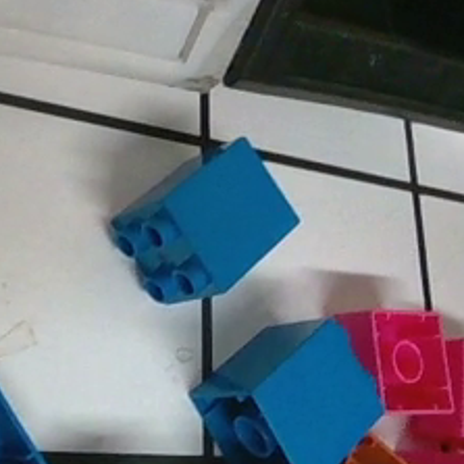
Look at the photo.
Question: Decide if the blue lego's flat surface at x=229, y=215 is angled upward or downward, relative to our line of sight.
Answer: Upward.

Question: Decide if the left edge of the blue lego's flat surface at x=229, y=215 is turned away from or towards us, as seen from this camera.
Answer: Towards us.

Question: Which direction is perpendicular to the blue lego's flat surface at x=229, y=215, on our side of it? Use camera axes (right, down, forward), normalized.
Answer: x=0.57, y=-0.19, z=-0.80

